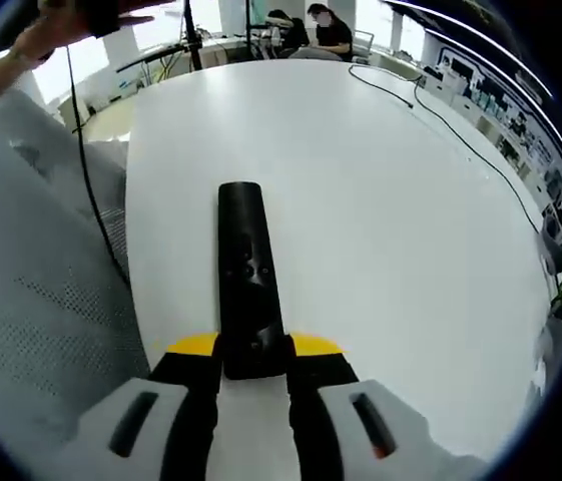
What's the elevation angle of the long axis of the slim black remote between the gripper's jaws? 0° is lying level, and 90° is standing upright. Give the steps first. Ends: upper (x=241, y=182); lower (x=255, y=378)
Axis, lower to upper (right, down, forward): [-0.14, -0.88, 0.46]
Up: [0.05, -0.52, -0.85]
Result: 3 degrees.
